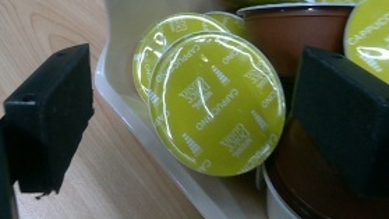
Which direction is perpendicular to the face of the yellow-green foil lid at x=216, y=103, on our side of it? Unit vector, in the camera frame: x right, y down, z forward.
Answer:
[0.26, -0.12, -0.96]
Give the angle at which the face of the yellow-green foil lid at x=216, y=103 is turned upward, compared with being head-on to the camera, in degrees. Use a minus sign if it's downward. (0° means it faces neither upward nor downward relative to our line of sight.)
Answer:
9
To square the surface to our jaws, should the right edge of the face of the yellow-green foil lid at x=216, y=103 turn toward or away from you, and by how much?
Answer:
turn it toward me by 9°
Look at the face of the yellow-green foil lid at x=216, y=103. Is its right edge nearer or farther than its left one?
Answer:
farther
